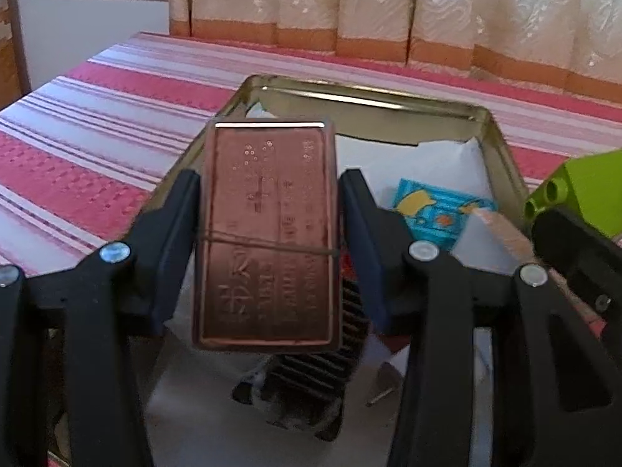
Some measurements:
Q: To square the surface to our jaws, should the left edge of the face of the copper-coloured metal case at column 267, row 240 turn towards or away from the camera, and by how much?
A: turn it 2° towards the camera
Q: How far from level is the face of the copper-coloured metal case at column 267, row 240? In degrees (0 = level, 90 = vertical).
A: 32°
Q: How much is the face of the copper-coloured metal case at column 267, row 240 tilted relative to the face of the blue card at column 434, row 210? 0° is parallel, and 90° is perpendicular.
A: 30°
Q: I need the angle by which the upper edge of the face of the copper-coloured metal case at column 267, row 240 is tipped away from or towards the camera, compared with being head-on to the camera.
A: 9° away
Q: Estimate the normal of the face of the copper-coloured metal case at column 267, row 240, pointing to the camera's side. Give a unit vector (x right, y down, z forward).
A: [0.09, -0.18, -0.98]
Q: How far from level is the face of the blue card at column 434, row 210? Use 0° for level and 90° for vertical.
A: 3°
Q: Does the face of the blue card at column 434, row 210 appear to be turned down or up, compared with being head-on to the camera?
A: up
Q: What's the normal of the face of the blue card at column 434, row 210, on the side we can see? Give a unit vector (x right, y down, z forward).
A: [0.07, -0.65, -0.76]
